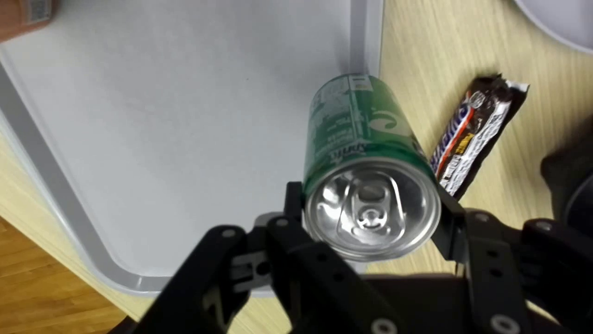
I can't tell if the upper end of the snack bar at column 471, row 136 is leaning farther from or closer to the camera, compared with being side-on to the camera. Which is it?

Closer

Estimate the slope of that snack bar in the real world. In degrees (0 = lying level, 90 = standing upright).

2°

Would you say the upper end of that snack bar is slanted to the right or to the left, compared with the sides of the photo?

Right

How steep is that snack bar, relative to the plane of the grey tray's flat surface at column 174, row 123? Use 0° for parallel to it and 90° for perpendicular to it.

2°

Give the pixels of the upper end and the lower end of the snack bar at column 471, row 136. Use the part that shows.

column 505, row 75 and column 441, row 192

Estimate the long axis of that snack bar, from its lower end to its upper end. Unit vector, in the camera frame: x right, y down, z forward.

x=0.20, y=-0.82, z=-0.54

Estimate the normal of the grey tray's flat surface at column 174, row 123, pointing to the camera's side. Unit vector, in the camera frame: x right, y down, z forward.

x=-0.05, y=0.57, z=-0.82

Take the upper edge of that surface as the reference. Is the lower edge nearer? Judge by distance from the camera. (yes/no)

No

